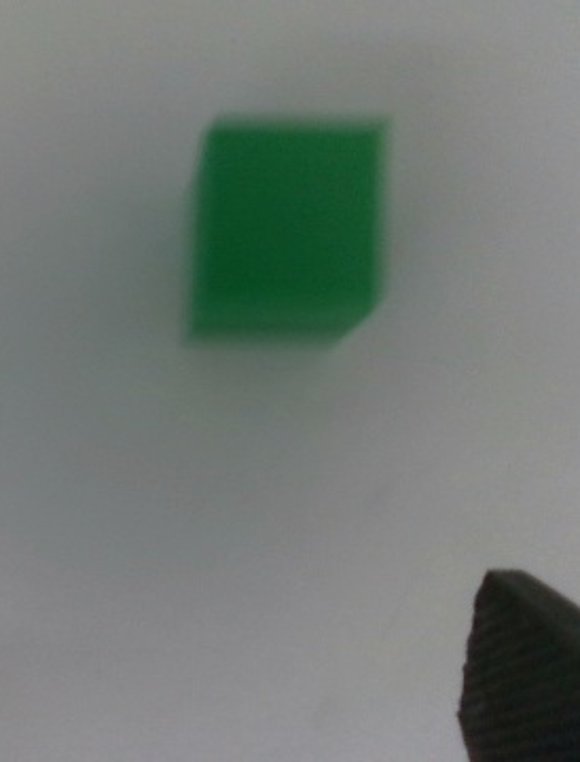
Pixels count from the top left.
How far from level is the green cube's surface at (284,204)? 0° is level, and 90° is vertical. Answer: 8 deg
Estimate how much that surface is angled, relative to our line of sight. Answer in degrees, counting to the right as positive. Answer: 6
